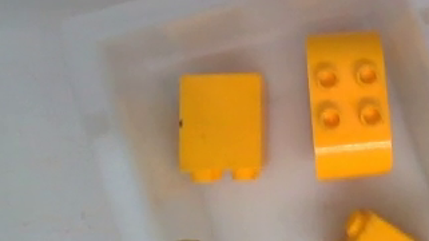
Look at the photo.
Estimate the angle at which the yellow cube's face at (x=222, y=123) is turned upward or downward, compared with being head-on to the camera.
2° up
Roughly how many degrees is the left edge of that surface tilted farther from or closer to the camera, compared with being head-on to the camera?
10° farther
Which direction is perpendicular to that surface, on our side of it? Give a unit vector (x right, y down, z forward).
x=-0.19, y=-0.04, z=-0.98
